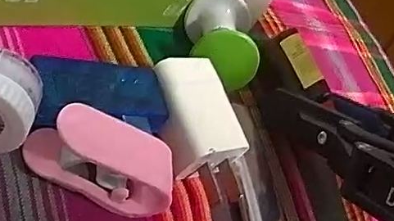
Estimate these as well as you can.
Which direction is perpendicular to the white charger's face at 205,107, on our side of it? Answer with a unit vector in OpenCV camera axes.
[0.61, -0.52, -0.60]
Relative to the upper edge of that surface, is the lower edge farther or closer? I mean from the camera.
closer
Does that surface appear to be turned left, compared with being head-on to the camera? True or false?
false
